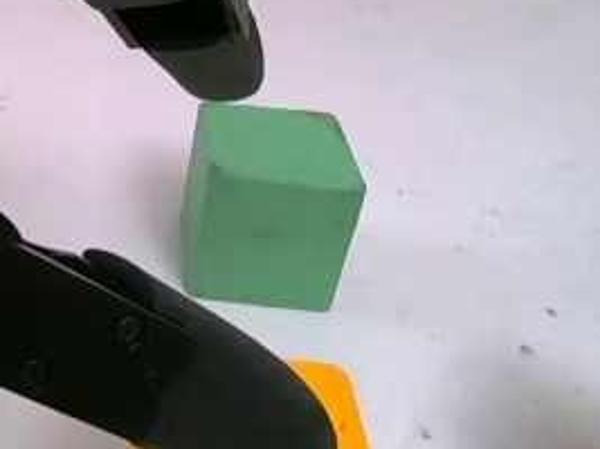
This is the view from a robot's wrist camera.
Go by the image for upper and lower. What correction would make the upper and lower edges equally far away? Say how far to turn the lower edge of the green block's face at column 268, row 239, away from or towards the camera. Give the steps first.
Normal (right, down, forward): [0.12, 0.58, -0.80]
Result: turn it 37 degrees towards the camera
